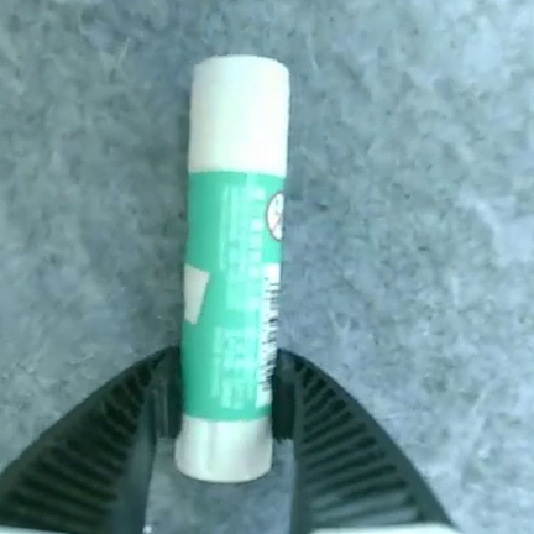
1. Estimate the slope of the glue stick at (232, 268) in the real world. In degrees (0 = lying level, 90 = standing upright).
4°
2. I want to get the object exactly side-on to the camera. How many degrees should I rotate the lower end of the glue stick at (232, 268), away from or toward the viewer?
turn it 5° toward the viewer
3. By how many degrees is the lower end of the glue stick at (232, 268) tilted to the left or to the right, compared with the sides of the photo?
4° left
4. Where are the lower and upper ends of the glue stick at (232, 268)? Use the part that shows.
(217, 482) and (246, 55)
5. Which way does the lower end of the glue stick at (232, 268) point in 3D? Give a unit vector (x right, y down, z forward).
(-0.07, 0.99, 0.07)
